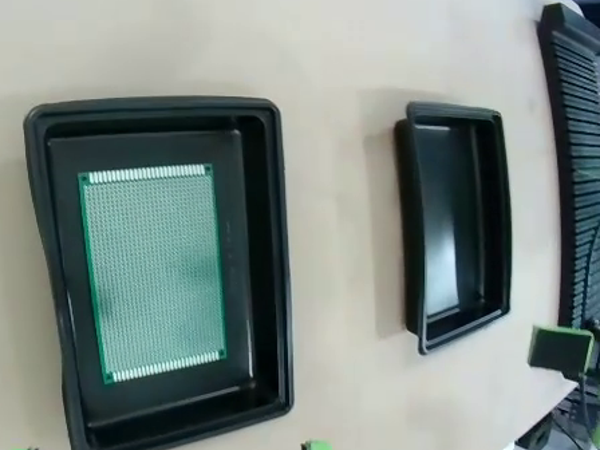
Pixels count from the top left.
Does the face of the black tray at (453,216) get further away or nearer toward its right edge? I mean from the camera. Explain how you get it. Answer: Normal (right, down, forward): [0.58, 0.04, -0.81]
Result: Further away.
